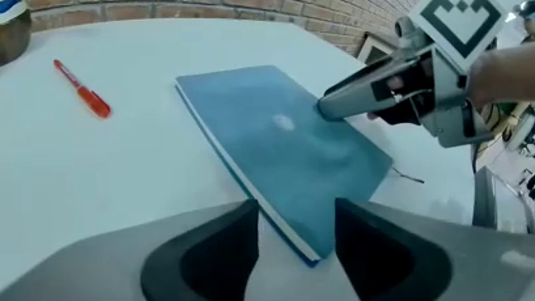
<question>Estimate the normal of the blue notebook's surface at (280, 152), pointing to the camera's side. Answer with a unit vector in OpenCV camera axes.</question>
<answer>x=0.20, y=-0.63, z=-0.75</answer>
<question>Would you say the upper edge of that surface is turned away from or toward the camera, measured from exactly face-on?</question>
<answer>Away.</answer>
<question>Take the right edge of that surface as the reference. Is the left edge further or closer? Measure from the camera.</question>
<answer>Closer.</answer>
